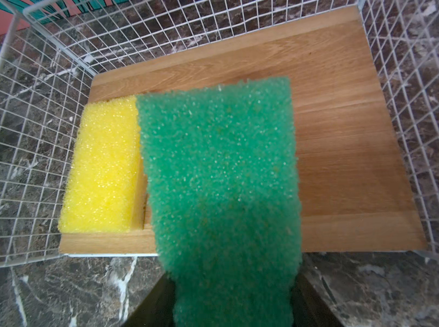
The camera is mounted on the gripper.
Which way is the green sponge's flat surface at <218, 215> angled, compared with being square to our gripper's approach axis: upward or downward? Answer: Upward
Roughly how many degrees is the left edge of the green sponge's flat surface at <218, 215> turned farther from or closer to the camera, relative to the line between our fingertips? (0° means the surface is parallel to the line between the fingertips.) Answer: Farther from the camera by 2 degrees
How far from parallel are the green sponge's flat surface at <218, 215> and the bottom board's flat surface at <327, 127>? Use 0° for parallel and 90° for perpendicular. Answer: 20 degrees
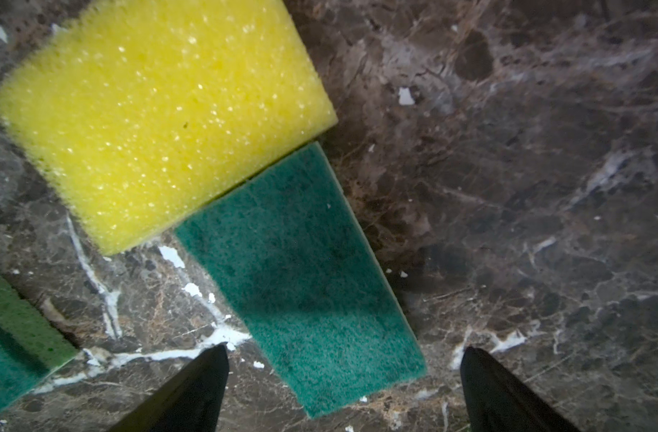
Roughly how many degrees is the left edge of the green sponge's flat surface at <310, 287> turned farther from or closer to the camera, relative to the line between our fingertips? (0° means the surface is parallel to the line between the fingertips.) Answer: Farther from the camera by 1 degree
